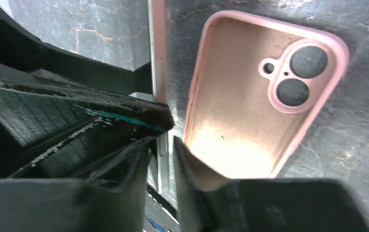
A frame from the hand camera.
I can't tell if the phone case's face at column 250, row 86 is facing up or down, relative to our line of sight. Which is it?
down
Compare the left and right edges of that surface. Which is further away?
left
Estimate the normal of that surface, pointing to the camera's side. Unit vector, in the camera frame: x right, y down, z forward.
x=-0.63, y=0.37, z=-0.68
